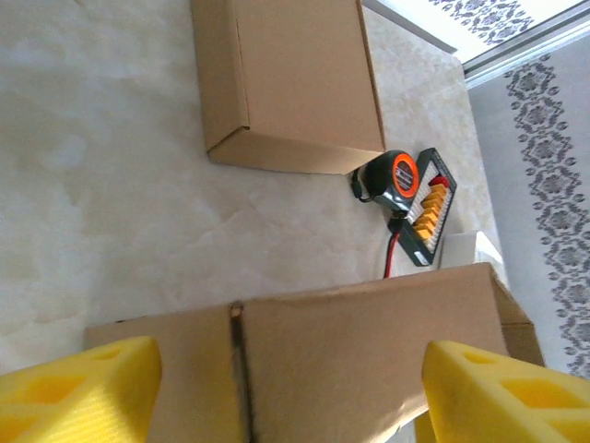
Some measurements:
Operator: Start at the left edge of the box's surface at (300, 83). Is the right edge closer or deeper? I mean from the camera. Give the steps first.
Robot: Normal (right, down, forward): x=0.65, y=-0.18, z=-0.74
Result: Deeper
